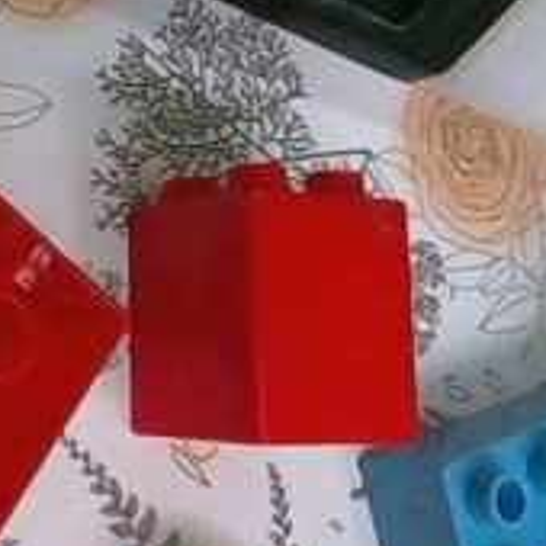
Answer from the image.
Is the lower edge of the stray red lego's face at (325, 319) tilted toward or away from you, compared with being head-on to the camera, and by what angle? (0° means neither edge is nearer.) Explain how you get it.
Normal (right, down, forward): x=0.63, y=-0.08, z=-0.77
Result: 4° toward

